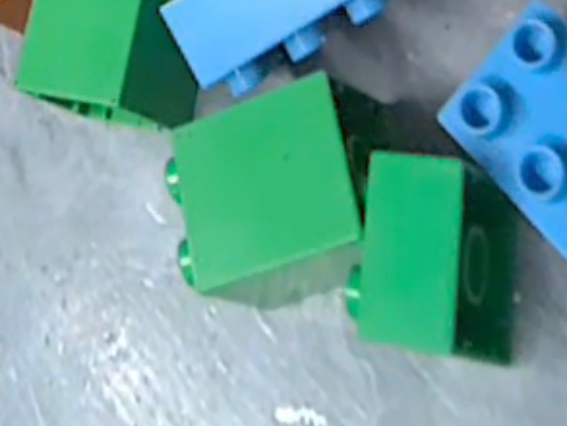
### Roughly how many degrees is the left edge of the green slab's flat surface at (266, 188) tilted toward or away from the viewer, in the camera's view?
away by 28°

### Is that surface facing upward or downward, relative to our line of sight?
up

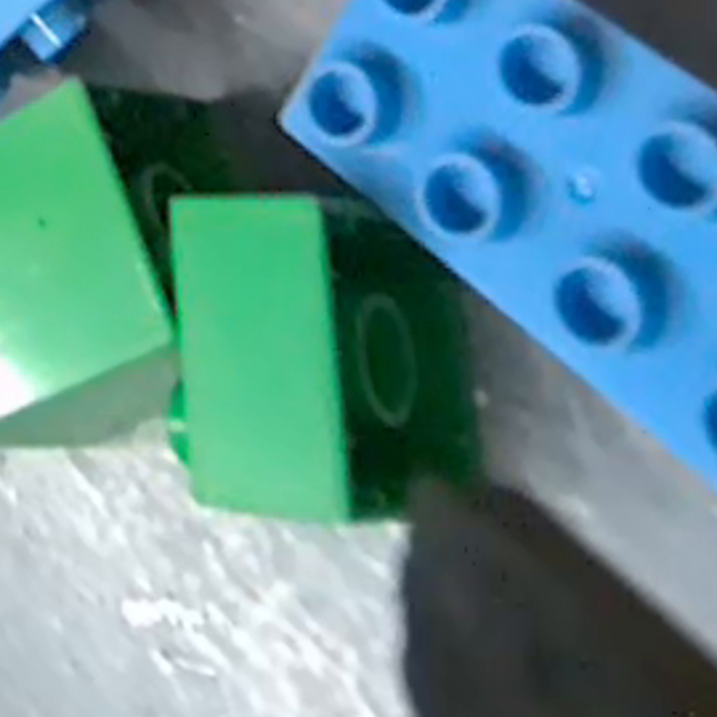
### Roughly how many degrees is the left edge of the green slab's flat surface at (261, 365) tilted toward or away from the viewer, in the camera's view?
away by 28°

